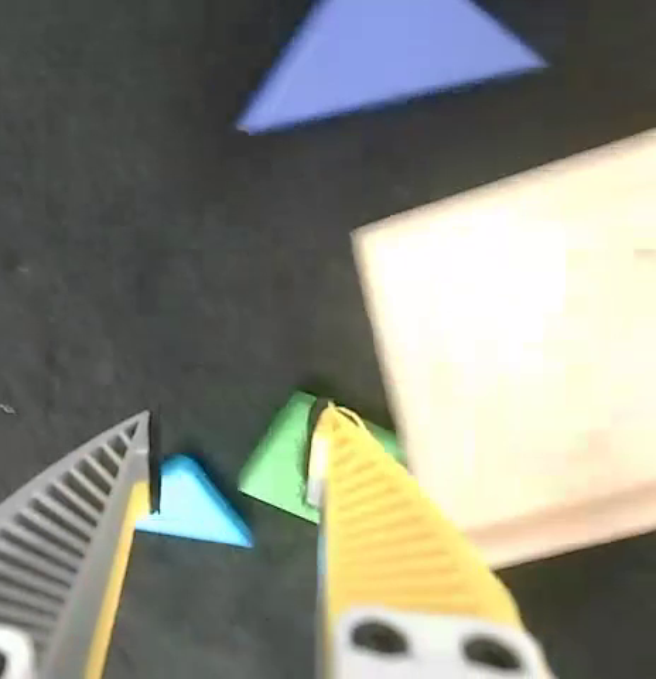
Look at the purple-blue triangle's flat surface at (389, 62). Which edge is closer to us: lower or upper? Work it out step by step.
Normal (right, down, forward): x=0.18, y=0.53, z=-0.83
Result: the upper edge
